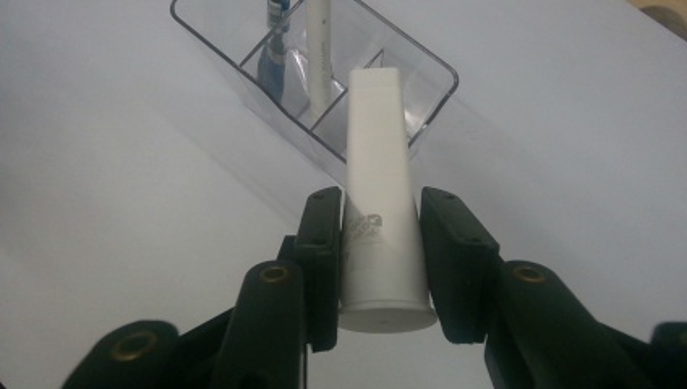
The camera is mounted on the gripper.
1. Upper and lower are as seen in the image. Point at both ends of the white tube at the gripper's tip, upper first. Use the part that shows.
(373, 68) and (388, 332)
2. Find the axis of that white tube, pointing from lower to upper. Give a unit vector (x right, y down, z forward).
[0.01, -0.84, 0.54]
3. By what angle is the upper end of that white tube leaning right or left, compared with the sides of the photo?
3 degrees left
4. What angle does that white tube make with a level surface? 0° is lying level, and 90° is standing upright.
23 degrees
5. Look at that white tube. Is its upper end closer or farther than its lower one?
farther
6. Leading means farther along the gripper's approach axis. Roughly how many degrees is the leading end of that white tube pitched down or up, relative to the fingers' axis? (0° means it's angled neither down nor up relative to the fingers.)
40 degrees up
